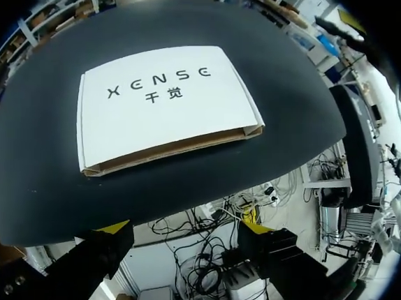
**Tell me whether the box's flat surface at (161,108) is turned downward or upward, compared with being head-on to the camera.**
upward

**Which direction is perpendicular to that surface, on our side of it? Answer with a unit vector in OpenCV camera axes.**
(0.23, -0.25, -0.94)

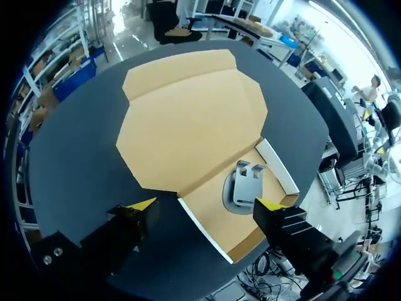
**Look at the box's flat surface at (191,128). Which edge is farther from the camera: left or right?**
the right edge

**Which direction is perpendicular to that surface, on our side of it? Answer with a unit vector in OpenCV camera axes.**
(0.47, 0.13, -0.87)

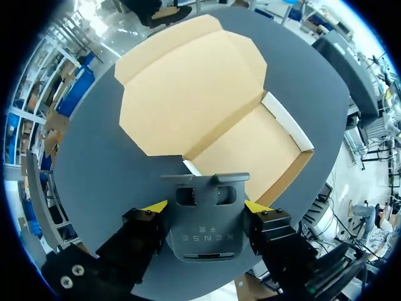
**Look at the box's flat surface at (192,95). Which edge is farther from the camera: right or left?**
the right edge

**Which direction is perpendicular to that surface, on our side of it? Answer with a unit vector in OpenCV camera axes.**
(0.30, 0.28, -0.91)

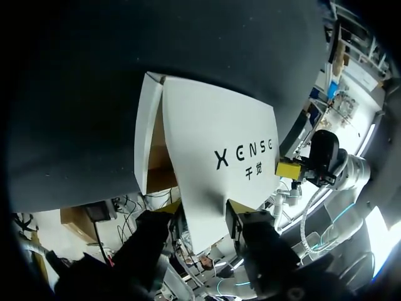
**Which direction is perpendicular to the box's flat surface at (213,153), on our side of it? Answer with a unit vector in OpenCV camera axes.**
(0.63, -0.02, -0.78)

